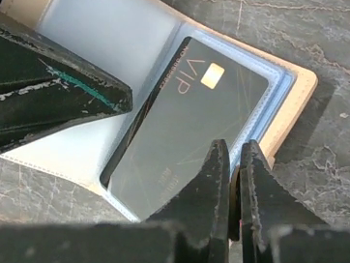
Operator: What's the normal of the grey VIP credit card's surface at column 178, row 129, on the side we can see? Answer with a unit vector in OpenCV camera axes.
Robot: [-0.47, -0.14, -0.87]
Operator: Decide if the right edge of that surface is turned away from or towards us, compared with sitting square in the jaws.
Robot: Towards us.
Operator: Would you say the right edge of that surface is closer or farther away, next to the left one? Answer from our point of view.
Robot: Closer.
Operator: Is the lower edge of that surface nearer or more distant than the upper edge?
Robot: Nearer.
